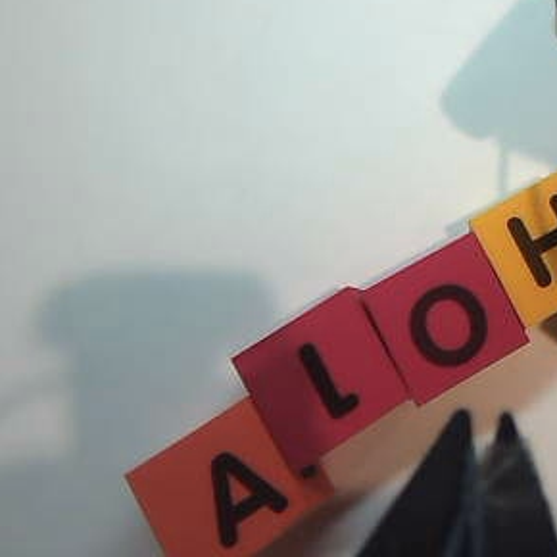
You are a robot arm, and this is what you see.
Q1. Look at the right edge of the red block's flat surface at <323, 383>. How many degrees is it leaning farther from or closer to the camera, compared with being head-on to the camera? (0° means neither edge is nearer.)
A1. 10 degrees closer

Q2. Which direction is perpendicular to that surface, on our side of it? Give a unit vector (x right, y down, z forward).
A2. (-0.23, -0.07, -0.97)

